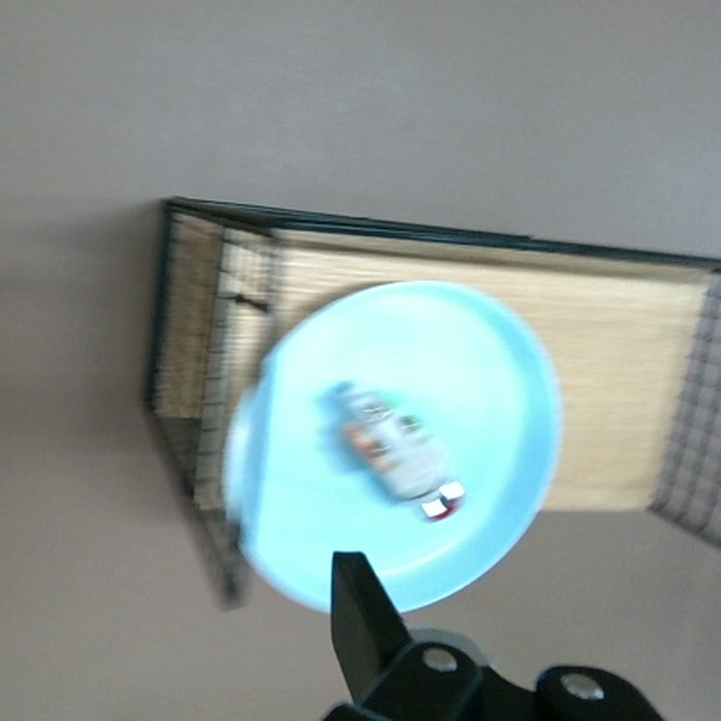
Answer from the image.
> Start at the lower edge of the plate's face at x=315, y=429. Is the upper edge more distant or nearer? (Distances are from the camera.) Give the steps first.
Normal (right, down, forward): x=0.46, y=0.23, z=-0.86
Result: nearer
